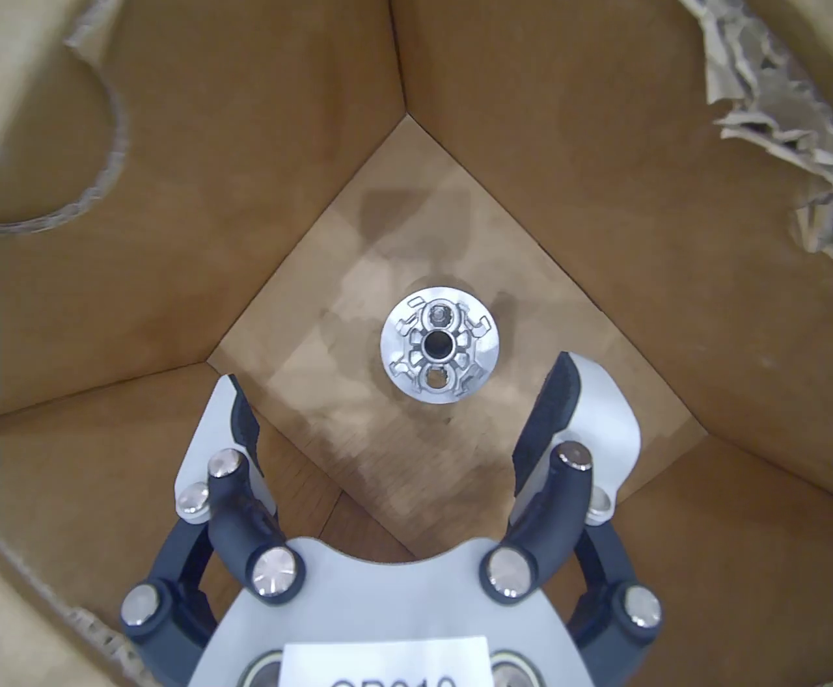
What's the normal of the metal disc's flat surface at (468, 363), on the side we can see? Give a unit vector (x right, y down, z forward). (-0.09, 0.19, -0.98)
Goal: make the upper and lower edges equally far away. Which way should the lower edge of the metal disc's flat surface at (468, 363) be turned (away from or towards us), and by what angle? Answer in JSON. {"turn": "towards", "degrees": 14}
